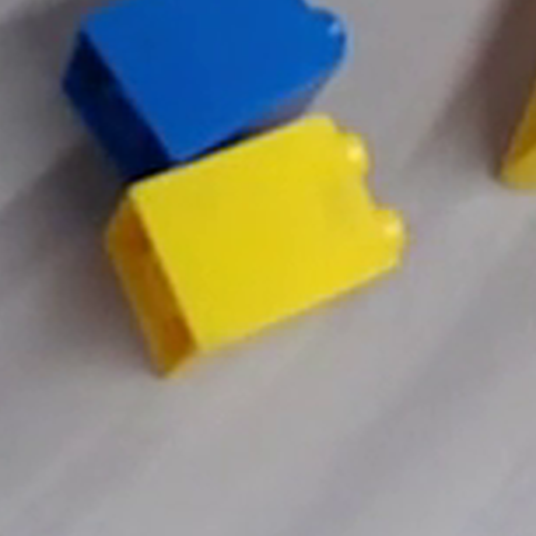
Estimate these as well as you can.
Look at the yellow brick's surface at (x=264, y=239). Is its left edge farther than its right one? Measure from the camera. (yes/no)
No.
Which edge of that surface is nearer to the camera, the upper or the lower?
Lower.
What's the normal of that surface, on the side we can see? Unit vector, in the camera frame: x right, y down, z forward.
[0.25, -0.23, -0.94]
